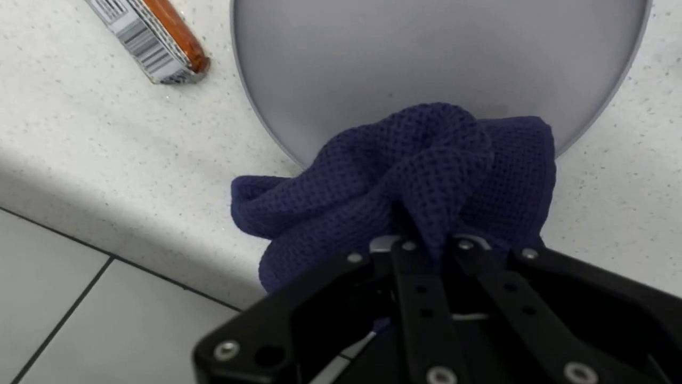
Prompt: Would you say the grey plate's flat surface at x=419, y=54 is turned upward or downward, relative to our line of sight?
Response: Down

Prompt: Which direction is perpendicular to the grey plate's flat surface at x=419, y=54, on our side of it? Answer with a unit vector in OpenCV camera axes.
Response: x=-0.08, y=0.58, z=-0.81

